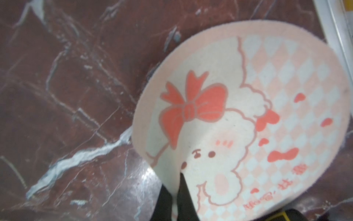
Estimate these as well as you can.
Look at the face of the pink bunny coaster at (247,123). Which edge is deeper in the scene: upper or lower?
The lower edge.
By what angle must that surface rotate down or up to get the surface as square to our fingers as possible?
Turn it 5 degrees down.
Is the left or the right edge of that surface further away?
The right edge.
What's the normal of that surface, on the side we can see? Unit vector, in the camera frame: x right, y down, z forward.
(0.07, 0.37, -0.93)
